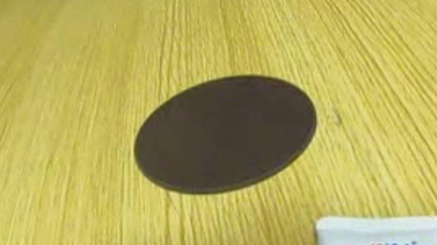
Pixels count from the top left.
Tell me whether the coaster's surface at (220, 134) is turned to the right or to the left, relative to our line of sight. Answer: Left.
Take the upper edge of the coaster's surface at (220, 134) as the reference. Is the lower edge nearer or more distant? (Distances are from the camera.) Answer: Nearer.
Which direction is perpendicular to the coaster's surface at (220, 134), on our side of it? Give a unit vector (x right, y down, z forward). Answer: [-0.20, -0.77, -0.60]
